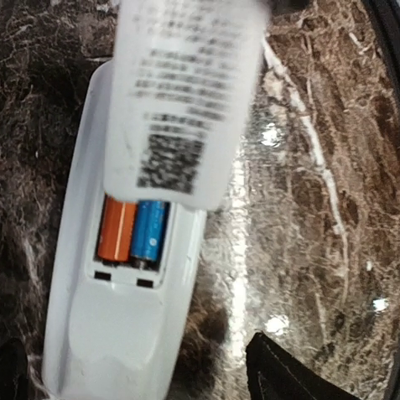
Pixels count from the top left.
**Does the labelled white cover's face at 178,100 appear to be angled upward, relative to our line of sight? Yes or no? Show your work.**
Normal (right, down, forward): x=0.11, y=0.49, z=-0.86
Result: No.

